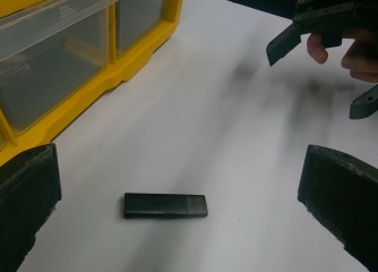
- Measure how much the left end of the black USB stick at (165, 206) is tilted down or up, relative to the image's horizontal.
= 2 deg up
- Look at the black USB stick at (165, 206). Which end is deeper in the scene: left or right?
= the right end
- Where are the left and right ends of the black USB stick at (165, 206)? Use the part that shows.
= (123, 204) and (207, 207)
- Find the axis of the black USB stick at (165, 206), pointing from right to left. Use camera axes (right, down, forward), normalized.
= [-0.96, -0.08, -0.27]
